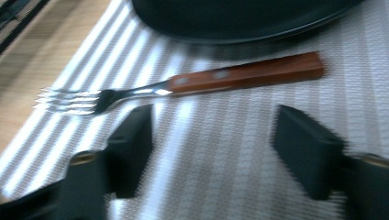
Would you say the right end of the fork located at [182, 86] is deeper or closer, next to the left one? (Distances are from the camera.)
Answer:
closer
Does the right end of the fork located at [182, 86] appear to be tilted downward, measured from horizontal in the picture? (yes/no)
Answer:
no
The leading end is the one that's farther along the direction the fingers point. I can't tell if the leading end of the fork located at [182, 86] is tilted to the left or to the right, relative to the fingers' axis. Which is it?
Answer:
left
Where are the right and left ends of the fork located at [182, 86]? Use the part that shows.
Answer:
[323, 63] and [34, 111]
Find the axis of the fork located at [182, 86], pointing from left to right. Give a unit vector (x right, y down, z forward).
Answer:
(0.94, -0.12, -0.32)
